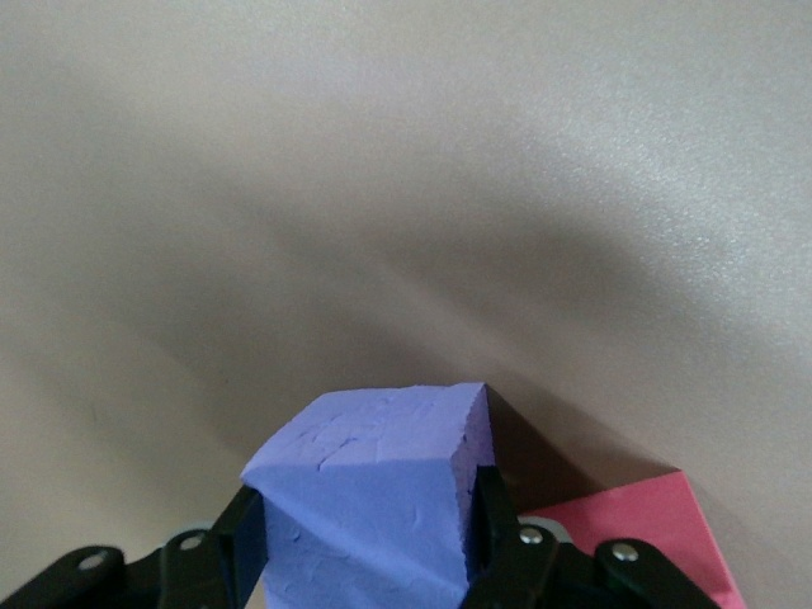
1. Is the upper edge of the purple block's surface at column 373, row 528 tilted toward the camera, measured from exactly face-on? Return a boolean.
true
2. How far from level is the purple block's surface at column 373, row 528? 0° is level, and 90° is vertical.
7 degrees
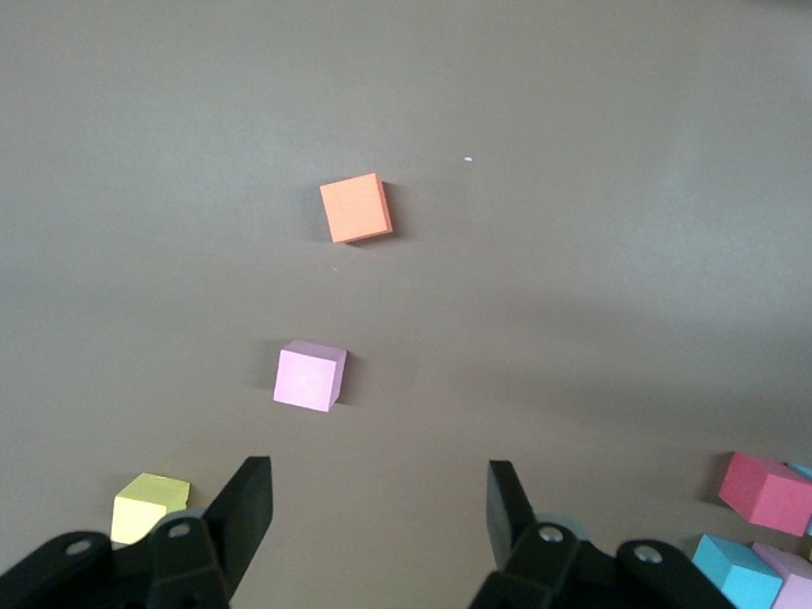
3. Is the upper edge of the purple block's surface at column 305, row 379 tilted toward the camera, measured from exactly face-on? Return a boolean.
true
